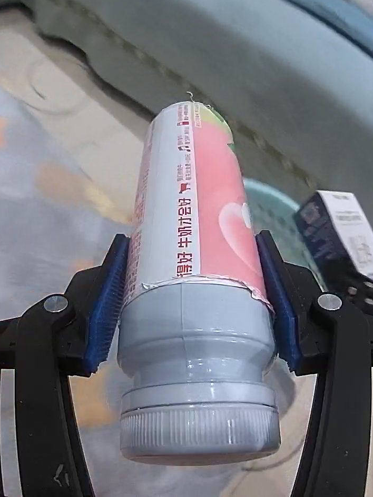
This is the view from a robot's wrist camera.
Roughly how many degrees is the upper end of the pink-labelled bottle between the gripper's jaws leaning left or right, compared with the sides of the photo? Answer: Left by 2 degrees
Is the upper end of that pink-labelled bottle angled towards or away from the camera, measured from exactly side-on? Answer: Away
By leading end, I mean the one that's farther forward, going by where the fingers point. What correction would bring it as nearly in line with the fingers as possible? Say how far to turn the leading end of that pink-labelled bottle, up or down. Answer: Turn it down by 23 degrees
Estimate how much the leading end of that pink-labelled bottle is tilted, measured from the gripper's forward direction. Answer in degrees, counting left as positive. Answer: 1
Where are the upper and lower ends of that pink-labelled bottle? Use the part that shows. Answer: (187, 101) and (197, 464)
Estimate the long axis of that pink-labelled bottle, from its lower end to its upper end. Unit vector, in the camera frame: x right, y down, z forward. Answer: (-0.01, -0.80, 0.60)
